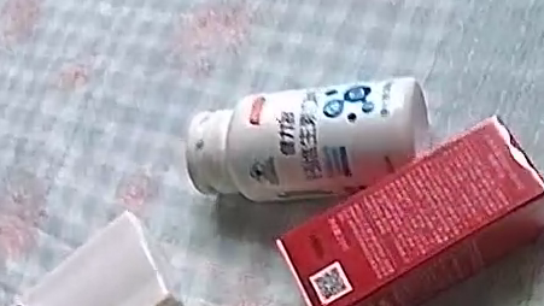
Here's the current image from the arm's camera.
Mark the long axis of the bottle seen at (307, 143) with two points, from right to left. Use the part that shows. (429, 122) and (186, 165)
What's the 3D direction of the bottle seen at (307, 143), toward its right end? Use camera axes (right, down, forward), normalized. x=0.91, y=-0.16, z=-0.39
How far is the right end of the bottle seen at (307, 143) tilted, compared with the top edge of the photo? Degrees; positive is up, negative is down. 10
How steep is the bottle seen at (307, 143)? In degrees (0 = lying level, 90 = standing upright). 3°.
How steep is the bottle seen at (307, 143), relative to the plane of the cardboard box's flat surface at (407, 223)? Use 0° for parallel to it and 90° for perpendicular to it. 4°.
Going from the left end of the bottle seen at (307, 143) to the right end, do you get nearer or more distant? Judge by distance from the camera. Nearer.
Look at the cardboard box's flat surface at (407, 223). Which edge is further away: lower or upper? Upper.
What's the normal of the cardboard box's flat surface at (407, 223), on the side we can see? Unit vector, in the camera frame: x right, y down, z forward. x=-0.36, y=-0.43, z=-0.83
